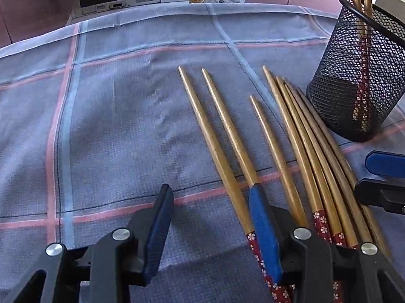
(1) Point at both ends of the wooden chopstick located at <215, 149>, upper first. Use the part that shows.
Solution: <179, 66> and <251, 232>
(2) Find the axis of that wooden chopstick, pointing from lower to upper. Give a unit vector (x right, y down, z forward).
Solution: [-0.31, -0.80, 0.51]
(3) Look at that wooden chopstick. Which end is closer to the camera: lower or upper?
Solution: Lower.
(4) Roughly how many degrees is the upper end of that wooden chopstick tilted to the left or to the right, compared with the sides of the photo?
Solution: 23° left.
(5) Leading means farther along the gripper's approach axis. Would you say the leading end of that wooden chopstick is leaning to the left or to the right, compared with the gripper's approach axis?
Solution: Left.
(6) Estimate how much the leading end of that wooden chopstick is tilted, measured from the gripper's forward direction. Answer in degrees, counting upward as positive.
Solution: 38
